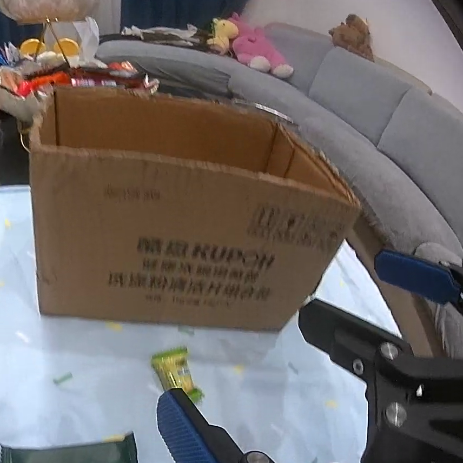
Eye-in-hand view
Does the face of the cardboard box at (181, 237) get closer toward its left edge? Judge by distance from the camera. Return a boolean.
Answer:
True
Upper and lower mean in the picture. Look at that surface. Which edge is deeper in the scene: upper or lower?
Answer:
The lower edge.
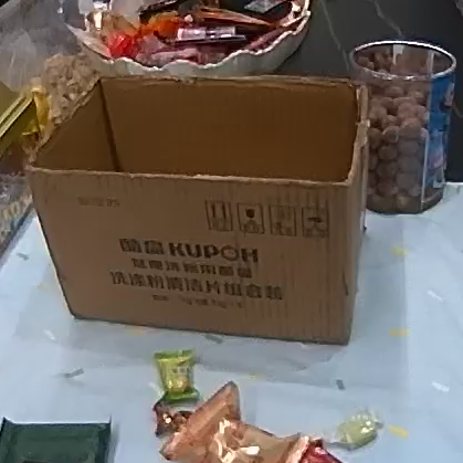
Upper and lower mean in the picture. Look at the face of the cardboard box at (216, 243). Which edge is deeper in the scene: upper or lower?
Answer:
The lower edge.
